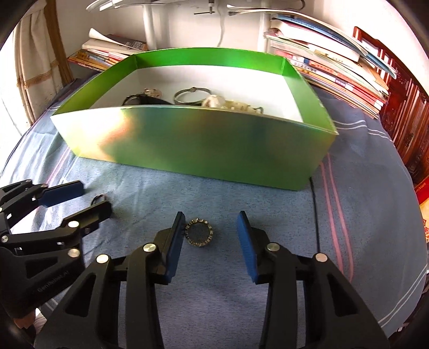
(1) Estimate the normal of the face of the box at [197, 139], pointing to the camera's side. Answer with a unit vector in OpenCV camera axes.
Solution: [-0.17, 0.81, -0.56]
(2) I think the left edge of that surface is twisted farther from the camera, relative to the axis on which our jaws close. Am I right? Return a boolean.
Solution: True
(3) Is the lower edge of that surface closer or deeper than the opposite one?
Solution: Deeper
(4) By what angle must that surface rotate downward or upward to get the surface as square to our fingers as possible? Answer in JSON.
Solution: {"turn": "up", "degrees": 40}
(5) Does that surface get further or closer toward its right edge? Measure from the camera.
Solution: Closer
